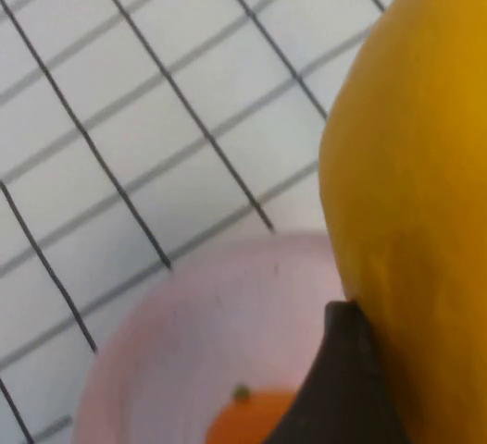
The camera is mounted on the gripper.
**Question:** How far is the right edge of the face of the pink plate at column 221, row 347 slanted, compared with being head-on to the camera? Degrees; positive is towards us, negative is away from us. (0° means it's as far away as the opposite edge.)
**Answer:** 17

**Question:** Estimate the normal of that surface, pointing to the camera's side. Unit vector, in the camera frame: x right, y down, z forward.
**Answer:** x=-0.25, y=-0.08, z=-0.97

